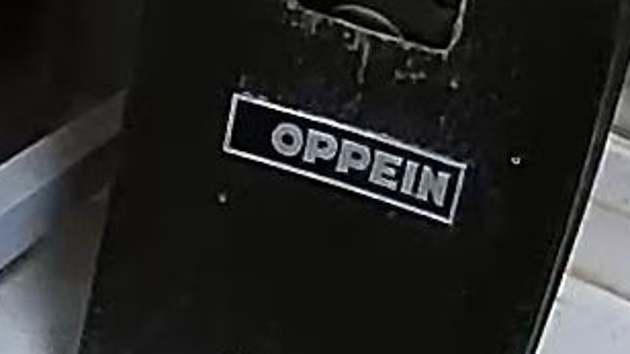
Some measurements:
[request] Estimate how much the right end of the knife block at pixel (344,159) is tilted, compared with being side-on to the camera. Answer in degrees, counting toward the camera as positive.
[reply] 8
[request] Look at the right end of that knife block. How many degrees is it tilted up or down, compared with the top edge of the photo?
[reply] Down by 18 degrees.
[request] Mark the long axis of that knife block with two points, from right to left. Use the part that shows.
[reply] (461,199) and (226,124)
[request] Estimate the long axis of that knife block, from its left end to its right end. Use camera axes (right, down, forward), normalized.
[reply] (0.95, 0.26, -0.15)
